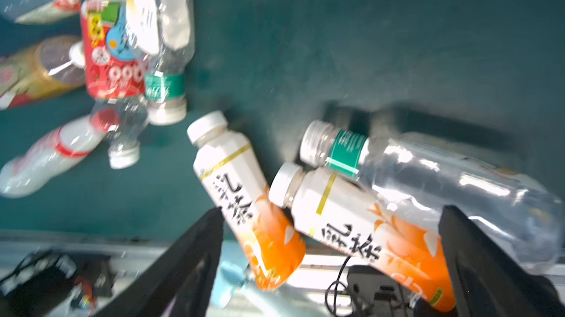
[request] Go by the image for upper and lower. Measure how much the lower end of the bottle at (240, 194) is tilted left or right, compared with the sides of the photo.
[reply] right by 28 deg
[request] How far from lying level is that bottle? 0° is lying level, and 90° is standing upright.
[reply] 0 deg
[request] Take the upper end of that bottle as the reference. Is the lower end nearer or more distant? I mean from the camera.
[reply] more distant
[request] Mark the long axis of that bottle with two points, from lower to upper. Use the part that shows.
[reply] (286, 280) and (200, 117)
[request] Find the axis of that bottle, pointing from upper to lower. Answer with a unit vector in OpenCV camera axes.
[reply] (0.51, 0.85, 0.12)
